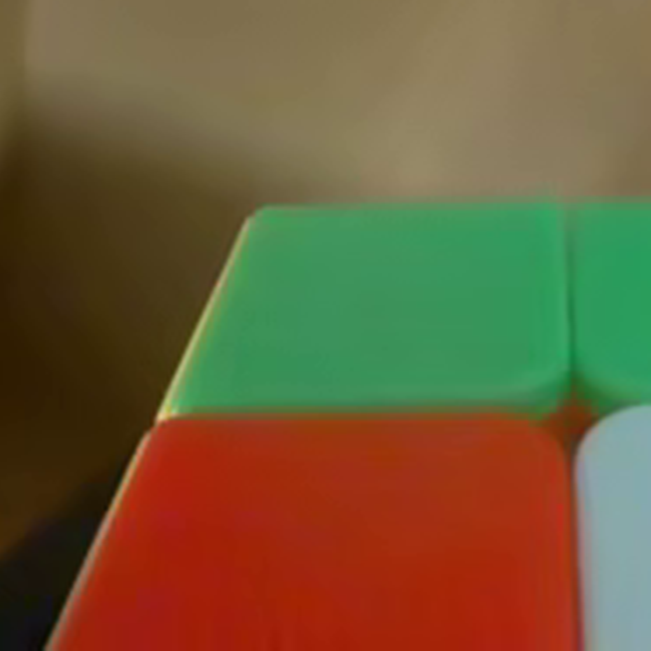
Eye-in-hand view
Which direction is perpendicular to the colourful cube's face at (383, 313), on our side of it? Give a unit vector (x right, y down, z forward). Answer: (-0.09, -0.75, -0.65)
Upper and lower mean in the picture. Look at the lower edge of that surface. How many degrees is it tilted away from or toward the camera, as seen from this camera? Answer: 50° toward.
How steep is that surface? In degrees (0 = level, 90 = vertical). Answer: 83°.
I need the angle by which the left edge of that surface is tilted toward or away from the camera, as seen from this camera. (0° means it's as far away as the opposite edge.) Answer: 5° away.
